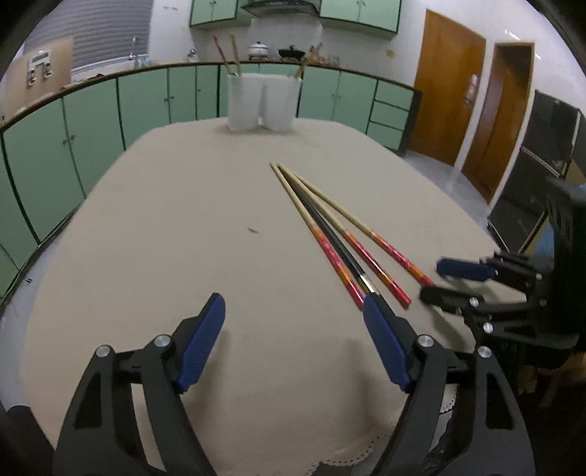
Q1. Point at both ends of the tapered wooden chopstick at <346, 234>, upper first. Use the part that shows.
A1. <279, 164> and <408, 306>

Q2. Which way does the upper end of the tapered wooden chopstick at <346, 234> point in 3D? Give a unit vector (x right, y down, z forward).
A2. (-0.44, -0.64, 0.63)

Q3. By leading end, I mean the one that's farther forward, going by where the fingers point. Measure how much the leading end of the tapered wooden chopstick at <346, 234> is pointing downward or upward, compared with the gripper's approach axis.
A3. upward by 31 degrees

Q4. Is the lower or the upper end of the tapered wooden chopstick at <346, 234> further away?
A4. the upper end

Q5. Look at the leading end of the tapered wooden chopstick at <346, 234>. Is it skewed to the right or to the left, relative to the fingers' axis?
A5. to the left

